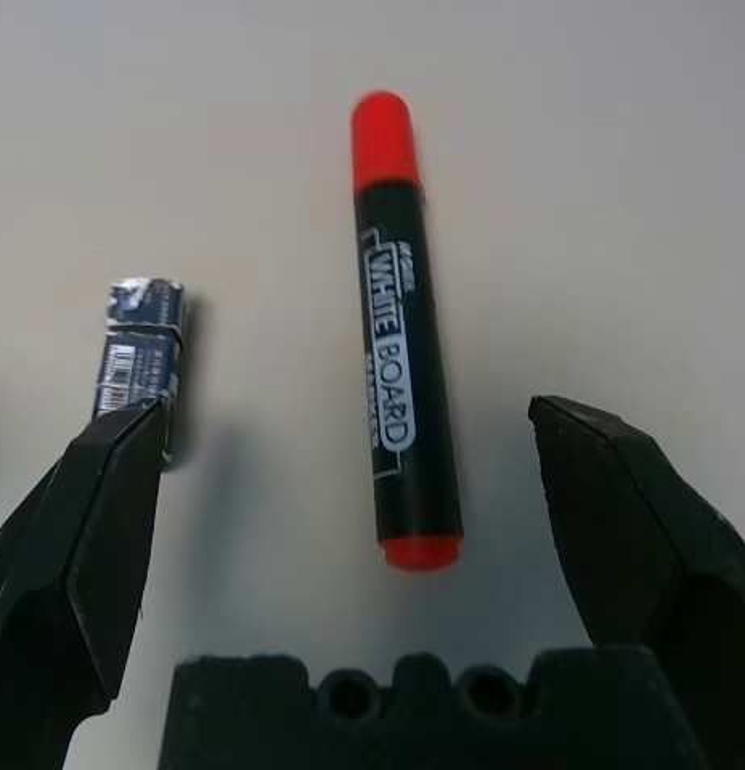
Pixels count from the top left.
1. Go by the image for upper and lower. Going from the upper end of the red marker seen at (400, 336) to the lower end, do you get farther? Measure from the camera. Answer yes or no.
No
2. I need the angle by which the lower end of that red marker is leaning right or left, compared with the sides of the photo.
Right by 5 degrees
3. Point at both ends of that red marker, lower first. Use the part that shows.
(420, 570) and (377, 92)
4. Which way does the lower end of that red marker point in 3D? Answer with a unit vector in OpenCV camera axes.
(0.07, 0.95, -0.29)
